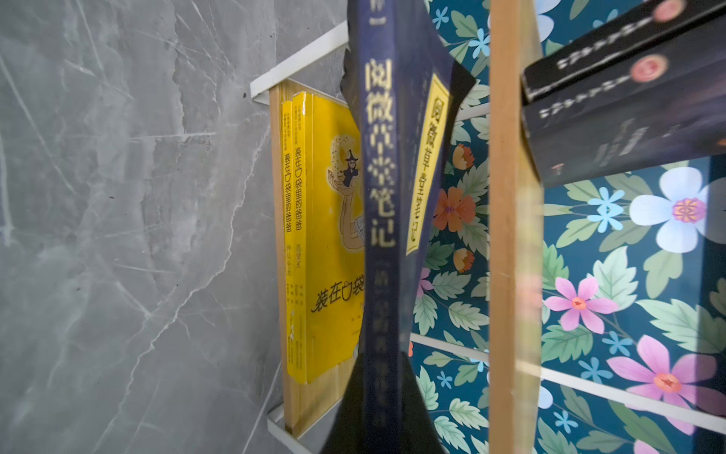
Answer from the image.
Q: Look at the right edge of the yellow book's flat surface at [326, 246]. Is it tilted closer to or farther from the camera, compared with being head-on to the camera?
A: Farther
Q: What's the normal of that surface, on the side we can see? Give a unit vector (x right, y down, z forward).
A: x=0.76, y=0.04, z=-0.65
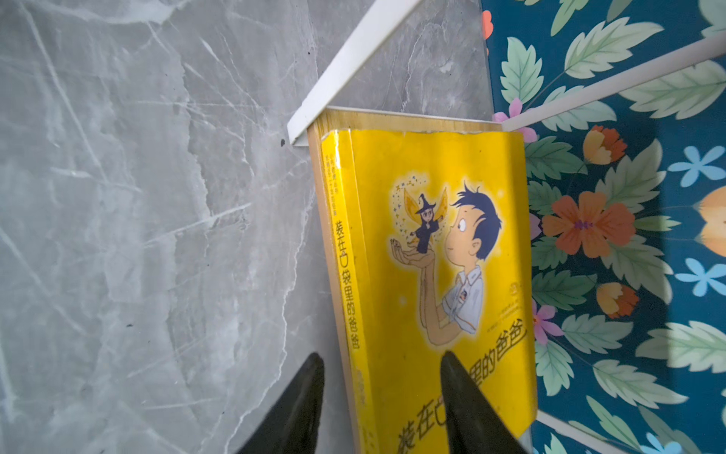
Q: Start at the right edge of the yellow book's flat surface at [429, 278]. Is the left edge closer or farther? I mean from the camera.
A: Closer
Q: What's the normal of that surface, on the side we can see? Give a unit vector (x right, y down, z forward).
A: x=0.47, y=0.02, z=-0.88
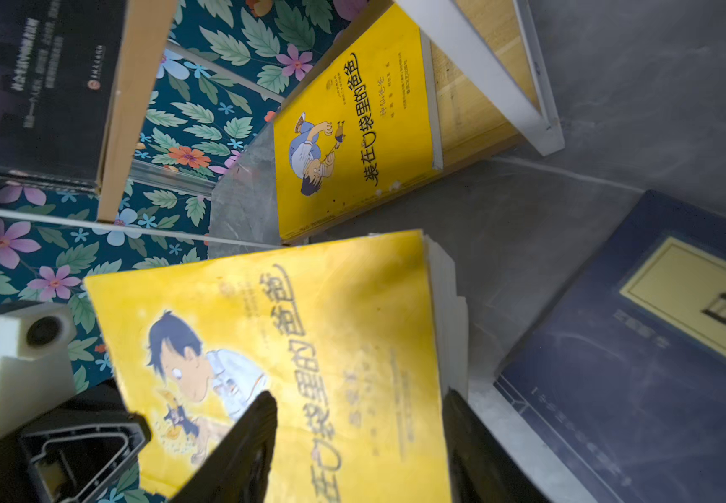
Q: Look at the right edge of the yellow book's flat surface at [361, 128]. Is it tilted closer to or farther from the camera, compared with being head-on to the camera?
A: Closer
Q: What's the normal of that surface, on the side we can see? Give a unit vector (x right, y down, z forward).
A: x=-0.71, y=-0.08, z=-0.70
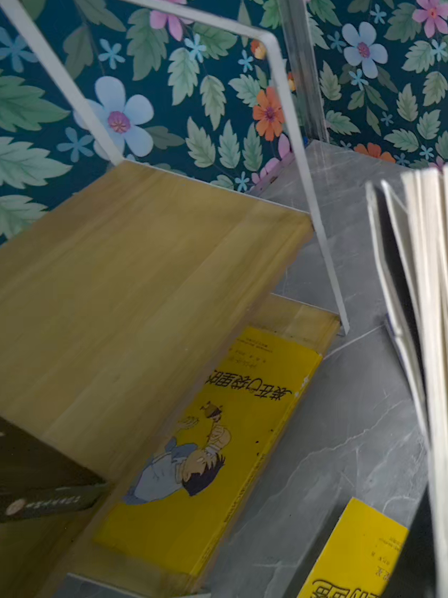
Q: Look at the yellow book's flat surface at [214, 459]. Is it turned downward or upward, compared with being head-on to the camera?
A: Up
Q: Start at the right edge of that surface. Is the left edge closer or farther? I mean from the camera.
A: Farther
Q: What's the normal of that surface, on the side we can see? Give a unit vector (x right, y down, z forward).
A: x=-0.28, y=-0.58, z=-0.76
